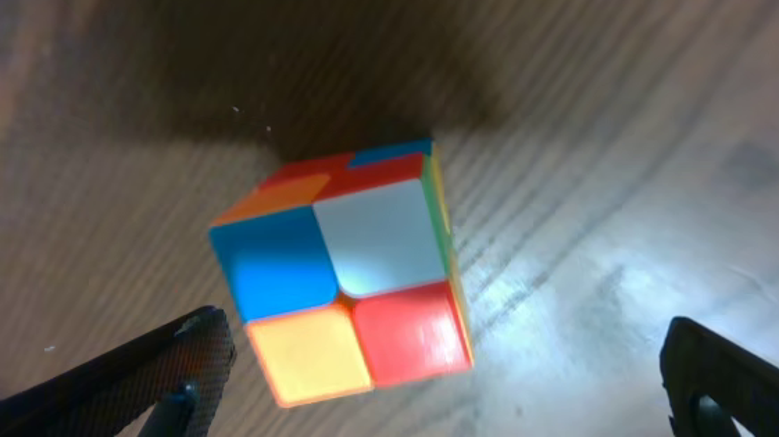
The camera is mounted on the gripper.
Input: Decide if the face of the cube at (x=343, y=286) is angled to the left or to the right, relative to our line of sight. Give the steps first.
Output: Normal (right, down, forward): x=-0.09, y=0.34, z=-0.94
Result: to the left
